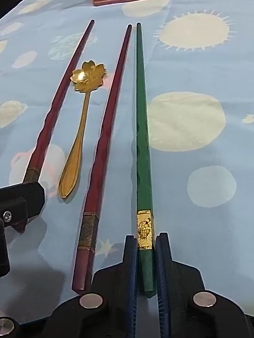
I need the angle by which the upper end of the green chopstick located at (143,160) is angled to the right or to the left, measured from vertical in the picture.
2 degrees left
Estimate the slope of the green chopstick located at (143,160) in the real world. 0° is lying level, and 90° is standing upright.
1 degree
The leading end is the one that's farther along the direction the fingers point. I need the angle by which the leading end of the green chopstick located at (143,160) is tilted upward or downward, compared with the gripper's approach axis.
39 degrees up
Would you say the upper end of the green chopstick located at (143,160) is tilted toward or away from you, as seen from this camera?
away
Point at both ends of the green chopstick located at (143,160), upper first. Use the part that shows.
(138,23) and (148,297)
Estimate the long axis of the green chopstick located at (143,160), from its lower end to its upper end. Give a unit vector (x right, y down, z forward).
[0.01, -0.80, 0.60]
